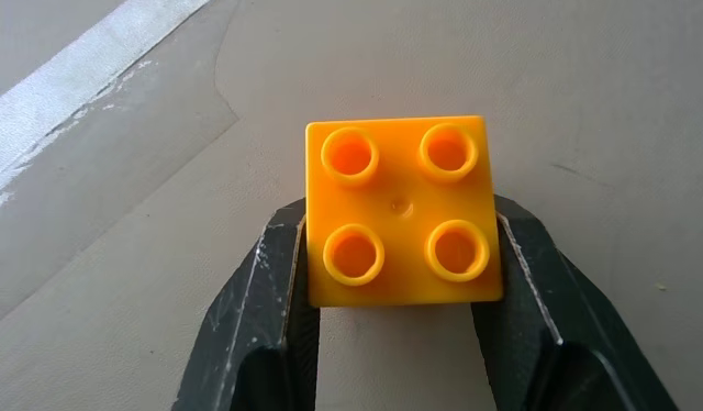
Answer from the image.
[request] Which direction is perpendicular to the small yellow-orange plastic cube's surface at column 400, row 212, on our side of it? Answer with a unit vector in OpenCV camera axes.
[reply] [-0.05, -0.24, -0.97]
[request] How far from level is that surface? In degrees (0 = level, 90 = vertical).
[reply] 5 degrees
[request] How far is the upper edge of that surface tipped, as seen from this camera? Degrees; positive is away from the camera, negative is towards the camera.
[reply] 13
